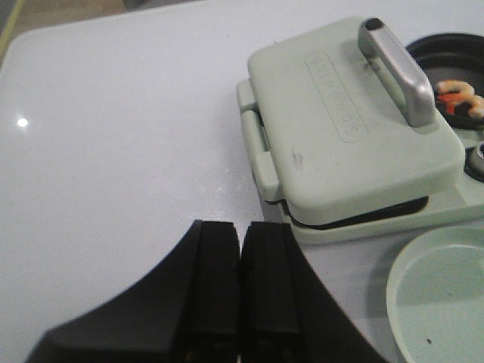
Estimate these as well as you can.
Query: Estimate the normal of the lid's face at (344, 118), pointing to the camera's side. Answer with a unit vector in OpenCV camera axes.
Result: [-0.29, -0.54, -0.79]
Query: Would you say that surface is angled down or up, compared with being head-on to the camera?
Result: up
